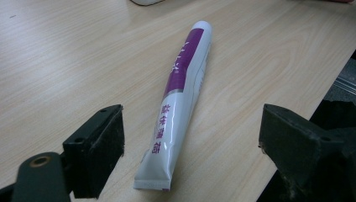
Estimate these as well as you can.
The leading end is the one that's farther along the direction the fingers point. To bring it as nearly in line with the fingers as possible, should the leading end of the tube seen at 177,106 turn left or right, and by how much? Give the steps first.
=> Ends: upper 204,21; lower 149,193
Axis, lower to upper (right, down, forward): [0.25, -0.76, 0.60]
Fingers: [0.00, -0.32, 0.95]
Result: turn it left by 17 degrees
